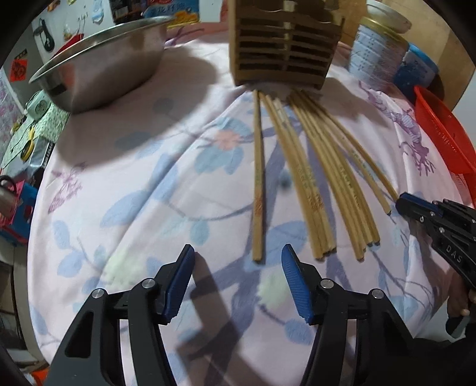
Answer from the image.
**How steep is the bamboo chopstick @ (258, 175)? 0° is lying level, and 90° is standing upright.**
1°

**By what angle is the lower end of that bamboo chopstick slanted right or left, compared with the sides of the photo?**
0°

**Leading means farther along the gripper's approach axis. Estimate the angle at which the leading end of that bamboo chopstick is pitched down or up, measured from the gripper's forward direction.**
49° up

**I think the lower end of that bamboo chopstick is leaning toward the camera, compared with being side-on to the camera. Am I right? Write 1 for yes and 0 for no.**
1

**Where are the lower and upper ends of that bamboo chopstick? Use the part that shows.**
(257, 261) and (256, 90)

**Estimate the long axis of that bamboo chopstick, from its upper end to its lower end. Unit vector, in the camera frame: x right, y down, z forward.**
(-0.05, 0.88, -0.47)

